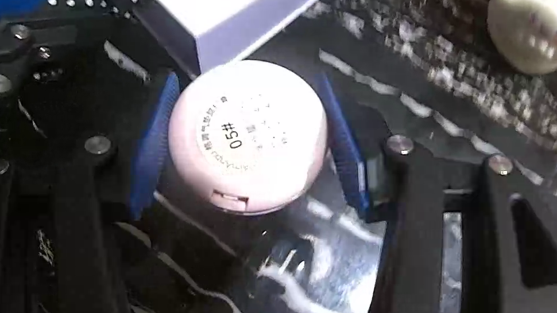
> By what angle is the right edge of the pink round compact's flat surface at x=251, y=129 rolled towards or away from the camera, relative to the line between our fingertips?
3 degrees towards
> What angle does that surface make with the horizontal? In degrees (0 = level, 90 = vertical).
6 degrees
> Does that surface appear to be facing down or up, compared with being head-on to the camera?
up
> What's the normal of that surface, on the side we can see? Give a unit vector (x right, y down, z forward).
[0.03, -0.19, -0.98]
